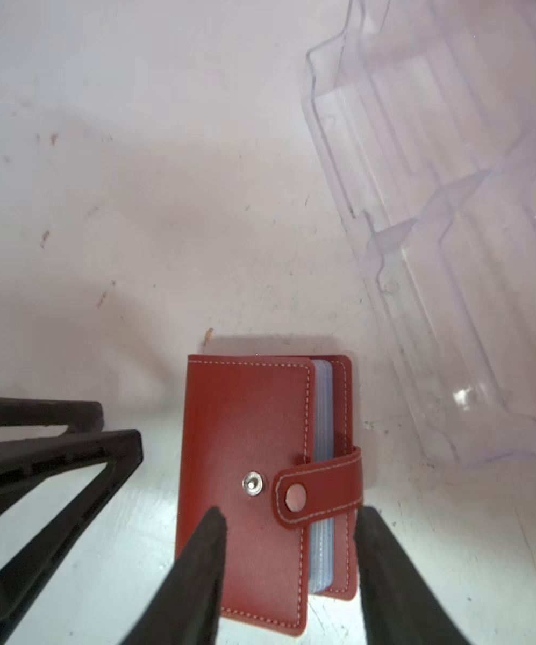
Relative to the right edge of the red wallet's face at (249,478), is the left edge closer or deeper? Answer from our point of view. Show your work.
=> Normal (right, down, forward): [-0.36, -0.16, -0.92]
Result: Deeper
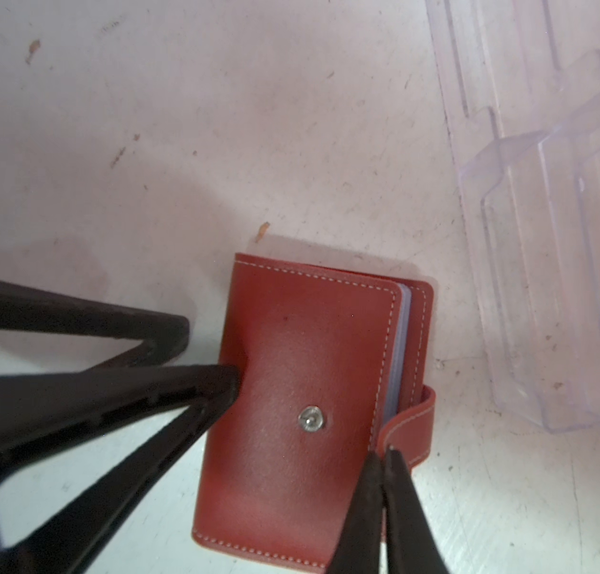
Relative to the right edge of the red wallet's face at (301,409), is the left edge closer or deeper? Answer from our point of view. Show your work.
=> Normal (right, down, forward): [-0.29, -0.03, -0.96]
Result: Deeper
